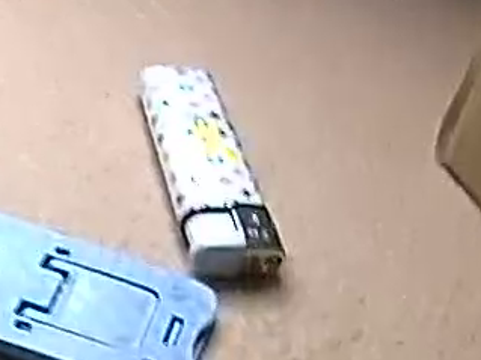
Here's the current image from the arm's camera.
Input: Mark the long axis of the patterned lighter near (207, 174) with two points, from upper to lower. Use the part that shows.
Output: (167, 60) and (246, 290)
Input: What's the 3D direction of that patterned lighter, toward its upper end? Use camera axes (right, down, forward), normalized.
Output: x=-0.22, y=-0.63, z=0.74
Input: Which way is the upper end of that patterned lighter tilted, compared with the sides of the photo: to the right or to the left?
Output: to the left
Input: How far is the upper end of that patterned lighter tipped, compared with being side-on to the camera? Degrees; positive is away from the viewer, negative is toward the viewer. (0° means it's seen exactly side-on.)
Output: 50
